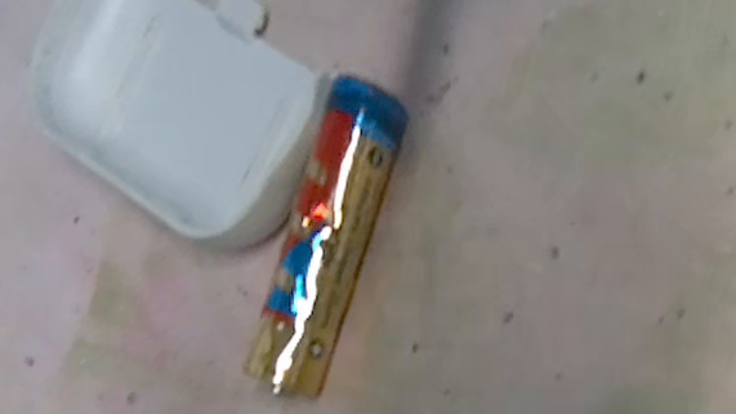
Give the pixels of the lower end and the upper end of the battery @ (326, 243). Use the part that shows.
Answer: (276, 393) and (378, 88)
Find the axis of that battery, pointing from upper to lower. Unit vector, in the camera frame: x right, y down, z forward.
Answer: [-0.37, 0.92, -0.12]
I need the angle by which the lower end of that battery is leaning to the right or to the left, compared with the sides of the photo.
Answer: Left by 19 deg.
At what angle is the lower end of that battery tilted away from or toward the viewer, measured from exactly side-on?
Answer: Toward by 4 deg.
